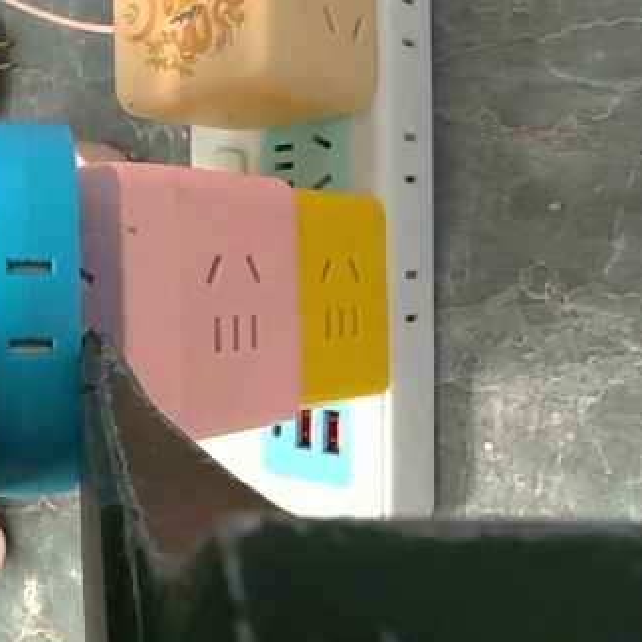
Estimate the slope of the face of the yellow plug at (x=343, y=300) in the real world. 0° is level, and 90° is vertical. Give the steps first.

Normal (right, down, forward): [0.85, 0.05, -0.53]
Up: [-0.56, 0.04, -0.83]
Result: 88 deg

